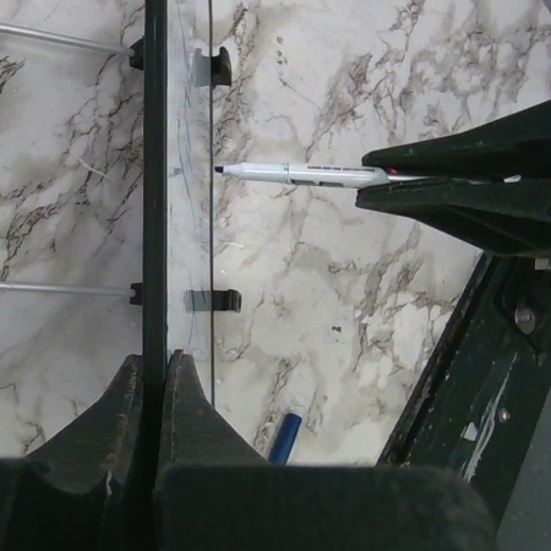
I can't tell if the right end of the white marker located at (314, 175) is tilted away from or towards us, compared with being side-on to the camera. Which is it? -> Away from us.
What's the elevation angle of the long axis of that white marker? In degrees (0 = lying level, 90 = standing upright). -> 30°.
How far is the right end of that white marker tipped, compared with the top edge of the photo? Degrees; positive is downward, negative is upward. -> 3
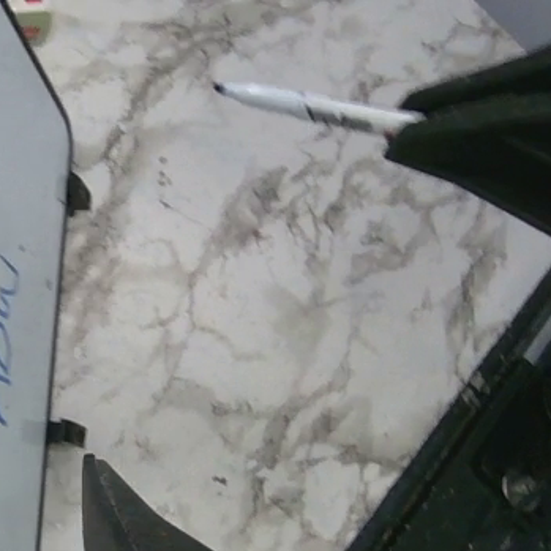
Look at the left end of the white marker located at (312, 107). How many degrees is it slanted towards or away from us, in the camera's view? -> 6° towards us.
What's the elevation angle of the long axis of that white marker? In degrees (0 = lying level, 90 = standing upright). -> 17°.
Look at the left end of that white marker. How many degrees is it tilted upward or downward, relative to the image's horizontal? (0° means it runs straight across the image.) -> 12° upward.
